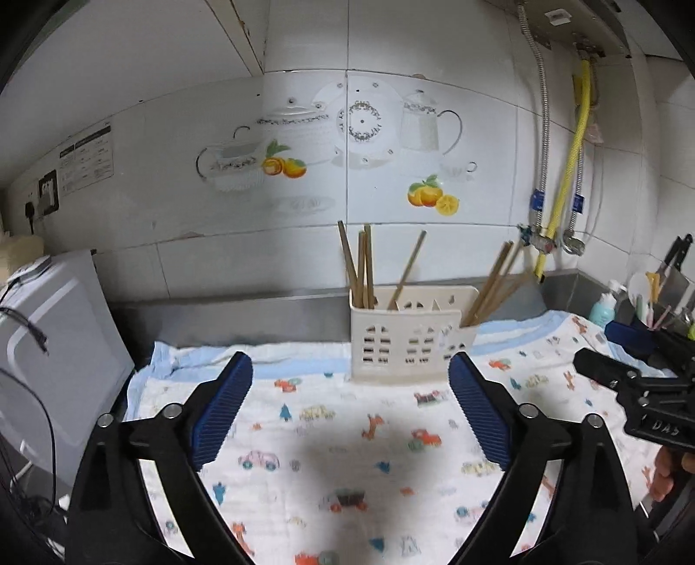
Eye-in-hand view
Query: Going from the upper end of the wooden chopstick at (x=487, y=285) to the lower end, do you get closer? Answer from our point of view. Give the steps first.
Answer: Ends: lower (x=463, y=329); upper (x=509, y=240)
Axis, upper to lower (right, down, forward): x=-0.15, y=0.78, z=0.61
Result: no
